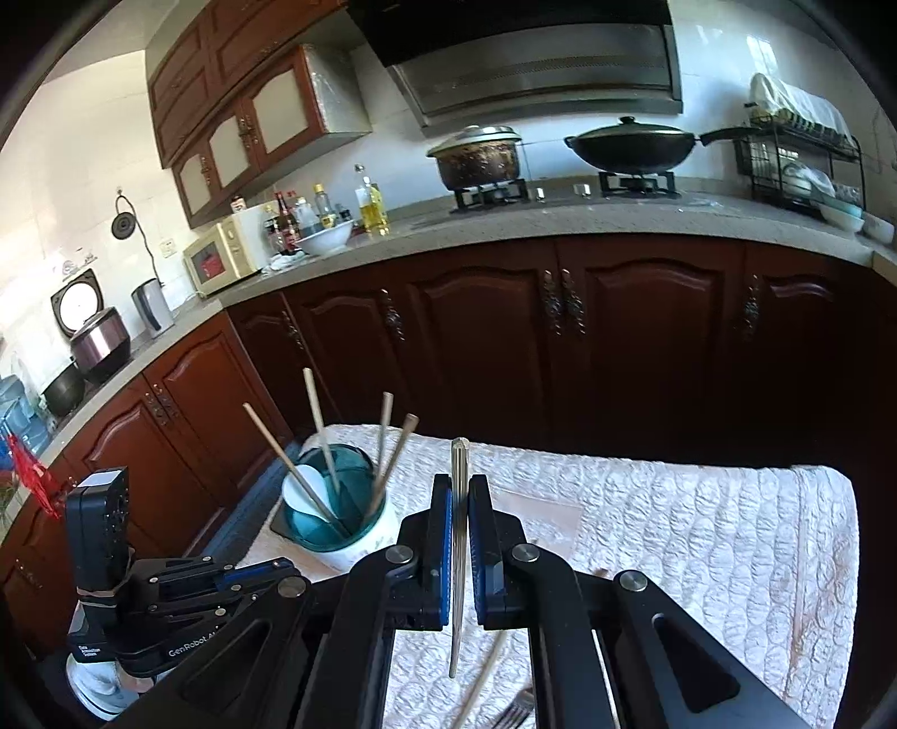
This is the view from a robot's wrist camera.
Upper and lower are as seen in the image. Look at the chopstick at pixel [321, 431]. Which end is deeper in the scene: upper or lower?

The lower end

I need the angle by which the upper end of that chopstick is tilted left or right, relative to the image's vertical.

Left by 14°

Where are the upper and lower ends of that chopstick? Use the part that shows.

[306, 367] and [339, 494]

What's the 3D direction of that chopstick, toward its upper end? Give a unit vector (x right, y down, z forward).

x=-0.16, y=-0.98, z=-0.12

